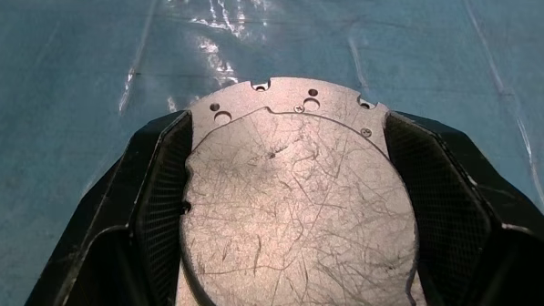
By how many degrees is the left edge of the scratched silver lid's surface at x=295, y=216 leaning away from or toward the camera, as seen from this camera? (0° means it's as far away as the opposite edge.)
Toward by 4°

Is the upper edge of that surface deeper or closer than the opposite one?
Deeper

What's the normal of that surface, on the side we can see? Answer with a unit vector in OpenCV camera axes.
x=0.02, y=-0.53, z=-0.85

